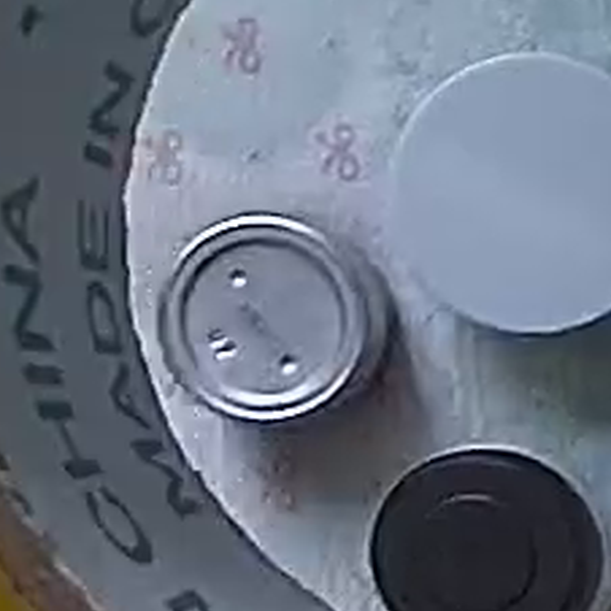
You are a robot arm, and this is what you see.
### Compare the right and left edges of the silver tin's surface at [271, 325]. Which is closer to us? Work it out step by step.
Normal (right, down, forward): (-0.19, 0.00, -0.98)
Result: right

